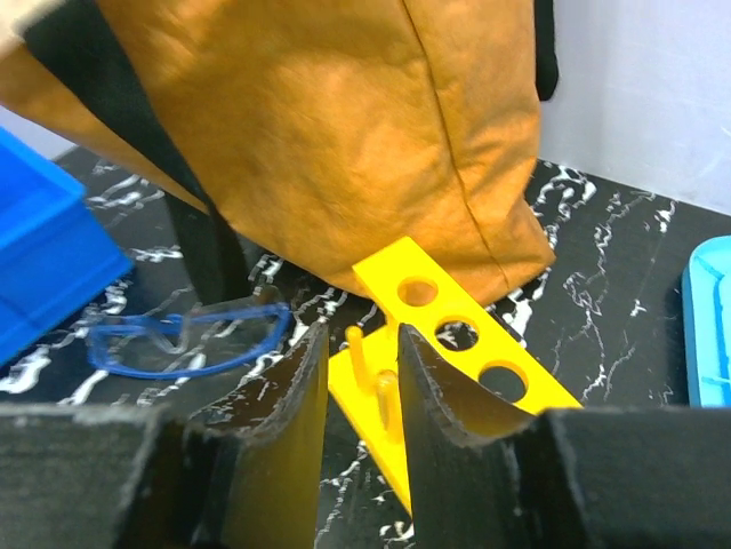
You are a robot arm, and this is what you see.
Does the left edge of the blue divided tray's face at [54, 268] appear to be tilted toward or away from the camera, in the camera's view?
Toward

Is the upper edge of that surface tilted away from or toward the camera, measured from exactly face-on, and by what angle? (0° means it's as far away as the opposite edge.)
29° toward

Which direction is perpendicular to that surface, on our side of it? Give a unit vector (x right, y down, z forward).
[0.77, 0.46, -0.43]

